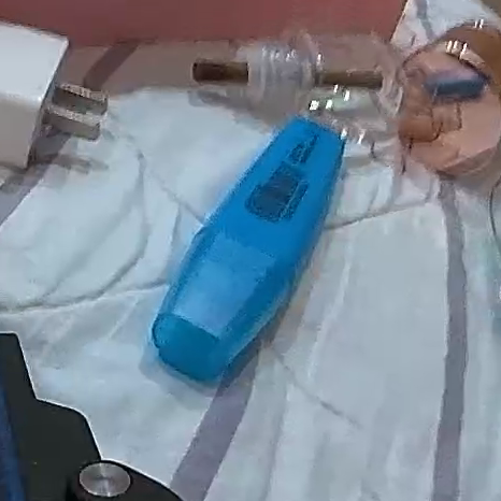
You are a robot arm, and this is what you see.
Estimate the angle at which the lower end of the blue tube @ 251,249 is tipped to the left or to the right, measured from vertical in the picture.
left by 29°
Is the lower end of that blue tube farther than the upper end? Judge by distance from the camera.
no
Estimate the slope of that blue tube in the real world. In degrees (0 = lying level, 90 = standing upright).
1°
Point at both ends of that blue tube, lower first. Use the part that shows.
177,372 and 315,121
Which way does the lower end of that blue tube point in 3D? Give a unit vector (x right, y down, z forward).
(-0.33, 0.57, -0.76)
